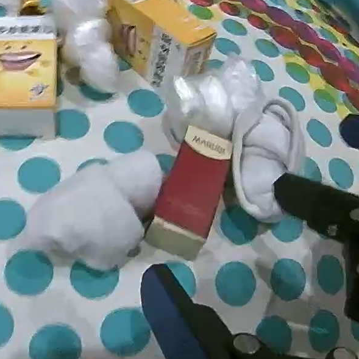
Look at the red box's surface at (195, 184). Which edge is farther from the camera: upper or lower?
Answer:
Upper.
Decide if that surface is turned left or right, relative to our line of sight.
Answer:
Right.
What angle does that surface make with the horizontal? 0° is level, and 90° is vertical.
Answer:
1 degree.
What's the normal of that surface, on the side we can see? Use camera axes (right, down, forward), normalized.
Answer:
[0.28, -0.49, -0.83]
